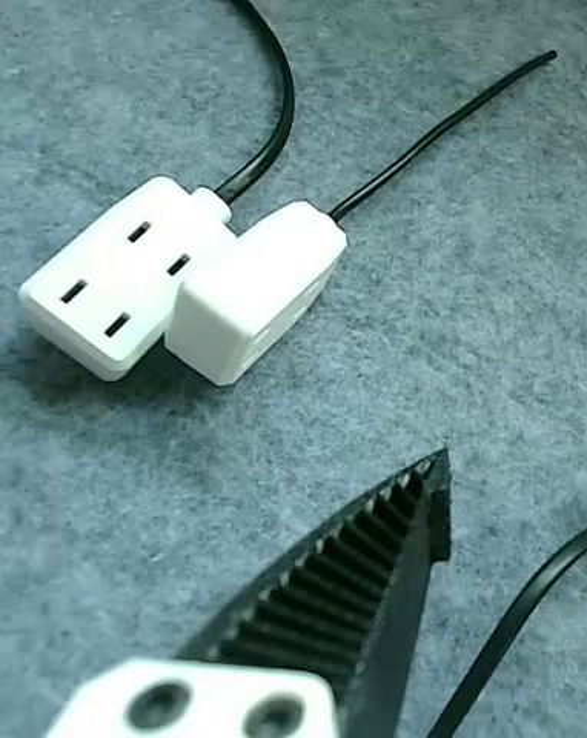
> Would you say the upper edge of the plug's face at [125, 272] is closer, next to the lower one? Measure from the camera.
No
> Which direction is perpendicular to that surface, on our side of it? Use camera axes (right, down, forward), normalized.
[0.30, -0.21, -0.93]
